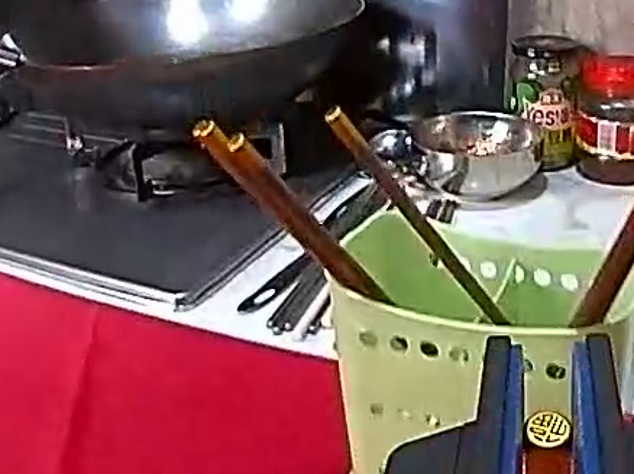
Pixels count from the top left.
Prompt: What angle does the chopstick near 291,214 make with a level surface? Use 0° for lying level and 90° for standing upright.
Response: 53°

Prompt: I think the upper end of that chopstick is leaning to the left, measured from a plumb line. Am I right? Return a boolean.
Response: true

